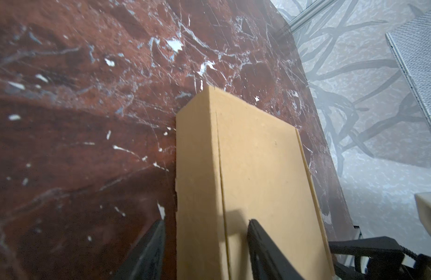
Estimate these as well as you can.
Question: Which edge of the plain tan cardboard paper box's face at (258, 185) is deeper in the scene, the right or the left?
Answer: Right.

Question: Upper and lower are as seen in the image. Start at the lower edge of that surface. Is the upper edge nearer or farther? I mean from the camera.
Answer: Farther.

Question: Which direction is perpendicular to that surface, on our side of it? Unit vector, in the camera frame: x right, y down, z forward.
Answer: [0.67, -0.28, -0.68]

